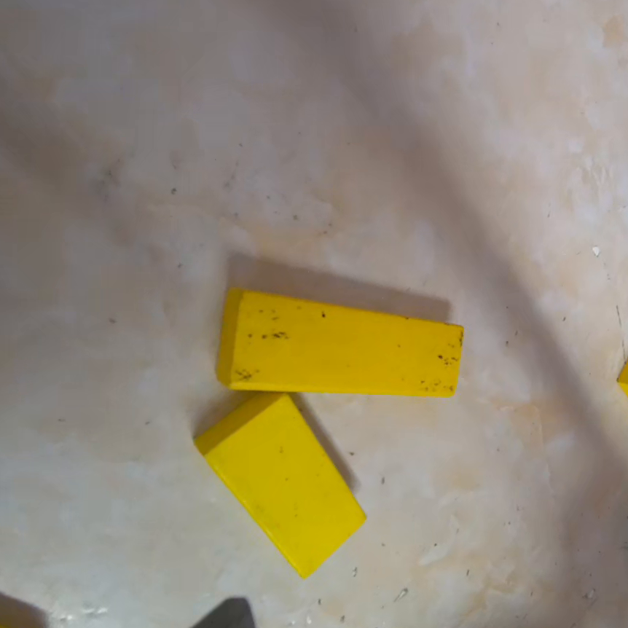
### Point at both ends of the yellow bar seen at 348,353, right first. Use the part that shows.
460,368 and 221,336

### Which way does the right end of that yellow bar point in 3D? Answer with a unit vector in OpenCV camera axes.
[0.91, 0.15, 0.39]

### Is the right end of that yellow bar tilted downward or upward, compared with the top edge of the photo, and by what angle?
8 degrees downward

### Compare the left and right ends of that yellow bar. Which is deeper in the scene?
the right end

